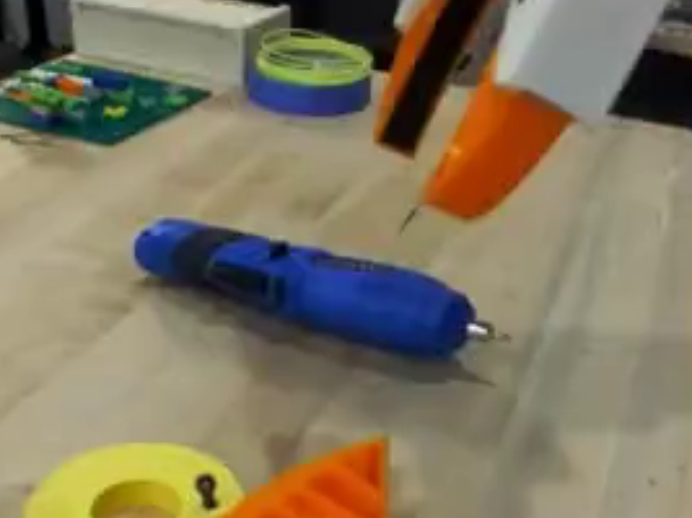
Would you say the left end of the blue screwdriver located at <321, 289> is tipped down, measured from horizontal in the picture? No.
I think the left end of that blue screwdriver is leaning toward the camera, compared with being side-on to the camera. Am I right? No.
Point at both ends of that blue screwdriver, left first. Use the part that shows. <136, 239> and <498, 337>
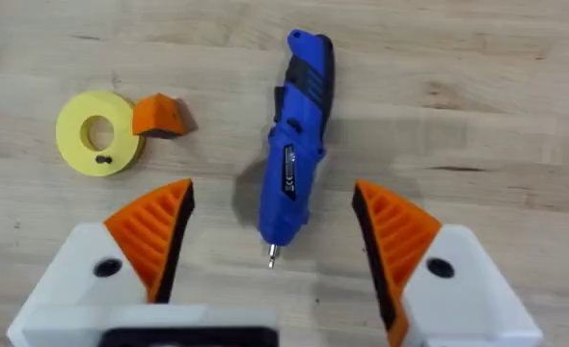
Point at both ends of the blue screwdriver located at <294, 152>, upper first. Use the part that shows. <319, 33> and <270, 267>
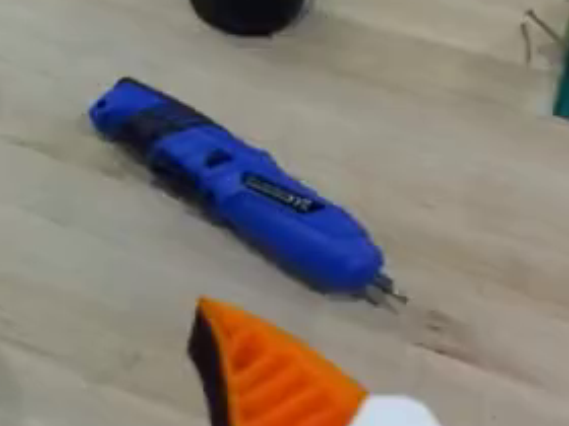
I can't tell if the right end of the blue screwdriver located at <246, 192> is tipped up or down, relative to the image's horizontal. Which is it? Down.
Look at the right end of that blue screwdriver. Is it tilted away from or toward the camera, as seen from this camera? Toward.
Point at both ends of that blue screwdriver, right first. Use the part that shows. <402, 304> and <103, 91>
